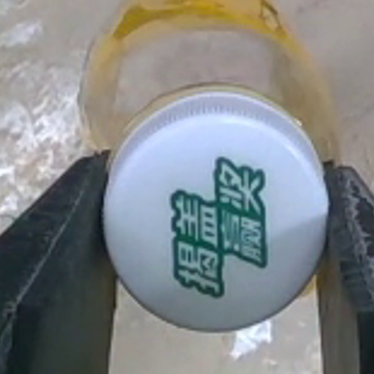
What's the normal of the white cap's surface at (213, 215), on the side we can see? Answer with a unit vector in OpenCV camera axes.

[-0.01, 0.21, -0.98]

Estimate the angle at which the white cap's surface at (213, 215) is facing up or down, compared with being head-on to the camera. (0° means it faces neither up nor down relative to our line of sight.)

14° down.

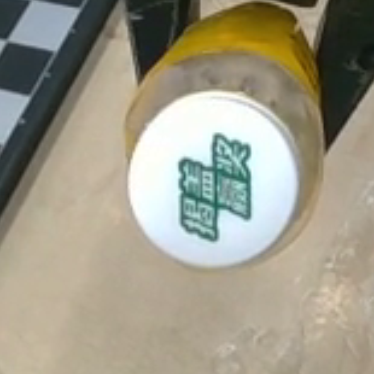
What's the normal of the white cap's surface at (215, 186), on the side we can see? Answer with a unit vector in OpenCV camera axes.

[-0.17, 0.09, -0.98]

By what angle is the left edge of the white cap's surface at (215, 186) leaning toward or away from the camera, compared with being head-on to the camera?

8° away.

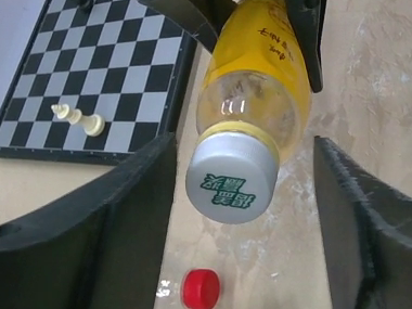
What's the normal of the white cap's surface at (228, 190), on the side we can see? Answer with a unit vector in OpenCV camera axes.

[-0.18, 0.57, -0.80]

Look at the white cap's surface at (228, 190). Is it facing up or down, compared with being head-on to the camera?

Down.

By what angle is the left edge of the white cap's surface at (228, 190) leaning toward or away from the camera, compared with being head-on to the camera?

10° away.

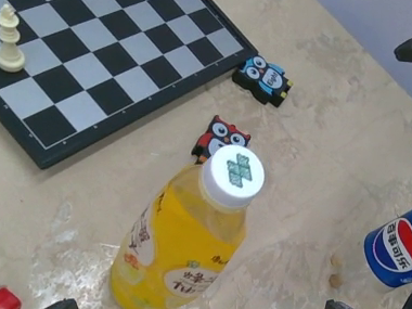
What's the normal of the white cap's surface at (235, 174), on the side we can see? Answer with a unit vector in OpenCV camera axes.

[0.31, -0.43, -0.84]

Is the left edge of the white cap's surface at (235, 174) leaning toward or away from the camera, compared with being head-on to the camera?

Toward.

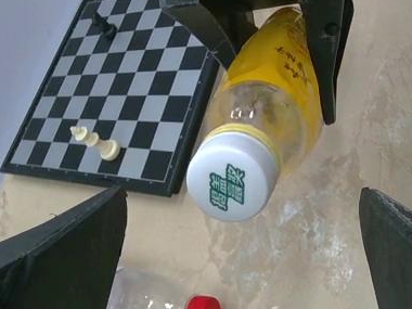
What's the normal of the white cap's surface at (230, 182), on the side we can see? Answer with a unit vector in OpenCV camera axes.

[-0.32, 0.42, -0.85]

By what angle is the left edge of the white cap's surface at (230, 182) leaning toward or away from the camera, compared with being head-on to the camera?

18° away.

